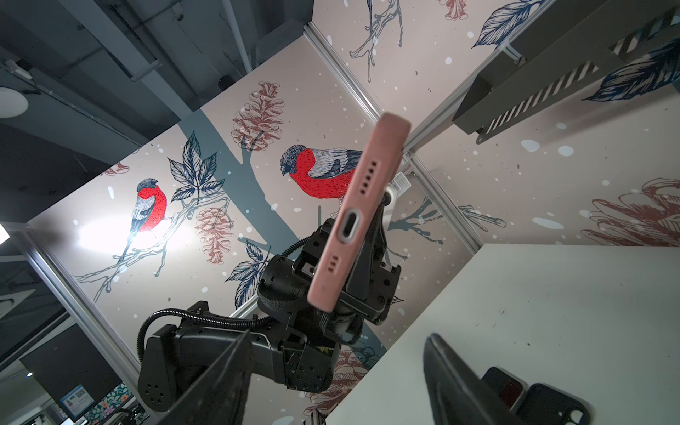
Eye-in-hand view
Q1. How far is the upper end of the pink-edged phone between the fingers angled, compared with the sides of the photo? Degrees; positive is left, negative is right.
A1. -24

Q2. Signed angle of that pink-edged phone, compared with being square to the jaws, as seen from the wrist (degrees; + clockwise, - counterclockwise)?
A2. 25

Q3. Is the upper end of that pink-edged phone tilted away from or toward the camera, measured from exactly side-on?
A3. Toward the camera

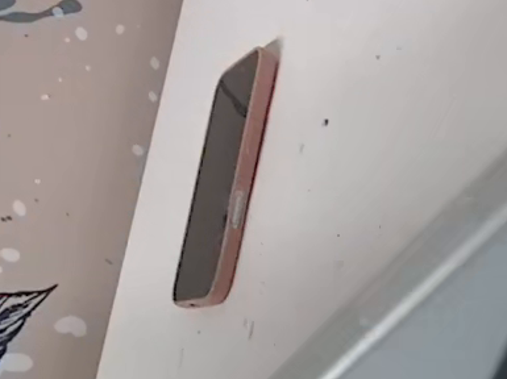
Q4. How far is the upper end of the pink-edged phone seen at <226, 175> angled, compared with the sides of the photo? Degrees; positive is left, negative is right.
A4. -12

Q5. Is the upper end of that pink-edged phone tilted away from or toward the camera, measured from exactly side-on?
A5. Away from the camera

